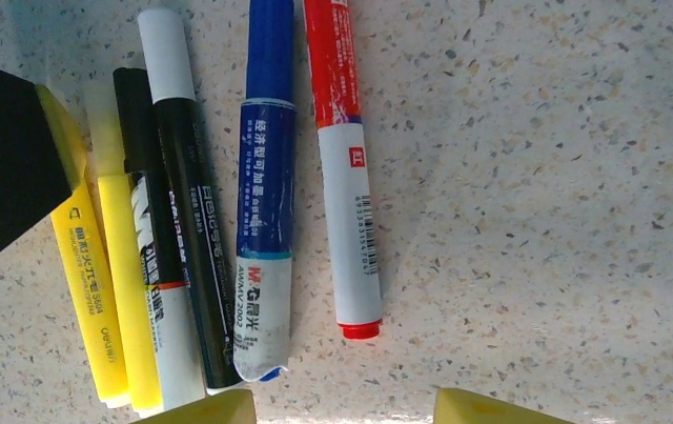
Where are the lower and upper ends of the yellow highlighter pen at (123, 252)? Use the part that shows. (148, 415) and (98, 80)
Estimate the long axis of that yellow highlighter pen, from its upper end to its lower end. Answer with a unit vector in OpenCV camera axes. x=0.10, y=0.99, z=-0.02
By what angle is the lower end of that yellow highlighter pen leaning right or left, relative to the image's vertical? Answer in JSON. {"direction": "right", "degrees": 8}
